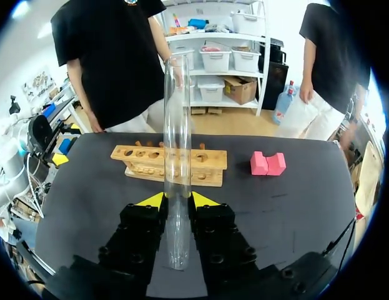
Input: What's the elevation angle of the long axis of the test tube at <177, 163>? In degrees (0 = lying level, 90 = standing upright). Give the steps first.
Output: Ends: upper <177, 55>; lower <180, 269>
Axis, lower to upper (right, down, forward): (-0.02, -0.99, 0.10)
Up: (-0.06, -0.62, -0.79)
Result: 32°
